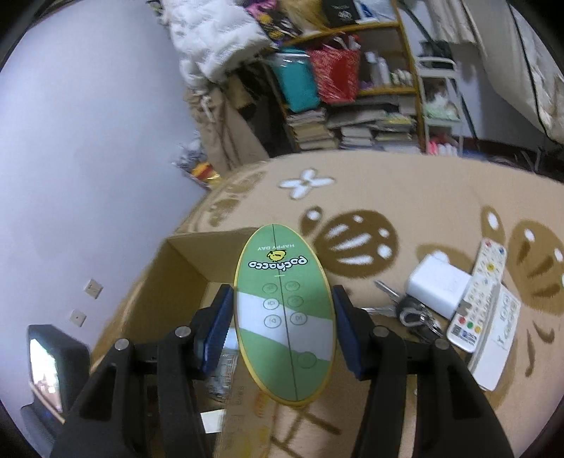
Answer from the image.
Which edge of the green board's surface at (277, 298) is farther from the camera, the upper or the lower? Upper.
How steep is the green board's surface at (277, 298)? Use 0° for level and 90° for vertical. 19°.
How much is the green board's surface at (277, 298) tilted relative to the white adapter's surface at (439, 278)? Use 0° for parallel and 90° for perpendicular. 15°.
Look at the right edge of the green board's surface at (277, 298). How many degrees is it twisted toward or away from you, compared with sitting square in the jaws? 2° toward.
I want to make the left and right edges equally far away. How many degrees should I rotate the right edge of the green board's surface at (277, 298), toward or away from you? Turn it 3° away from me.
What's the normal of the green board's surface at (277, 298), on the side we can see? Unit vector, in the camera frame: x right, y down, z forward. x=-0.03, y=-0.76, z=-0.65
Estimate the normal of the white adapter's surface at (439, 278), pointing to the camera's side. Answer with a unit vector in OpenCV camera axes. x=-0.25, y=-0.81, z=-0.52
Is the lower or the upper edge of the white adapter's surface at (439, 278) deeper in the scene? Upper.
